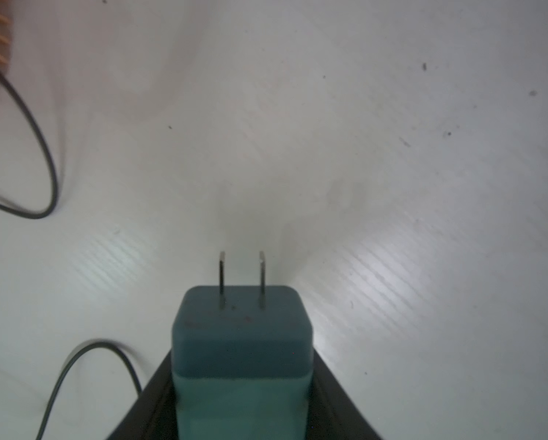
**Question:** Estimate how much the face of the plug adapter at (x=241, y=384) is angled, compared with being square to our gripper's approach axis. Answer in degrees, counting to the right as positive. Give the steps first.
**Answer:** Normal (right, down, forward): (0.13, 0.19, -0.97)
Fingers: (-0.12, -0.46, 0.88)
Result: 0

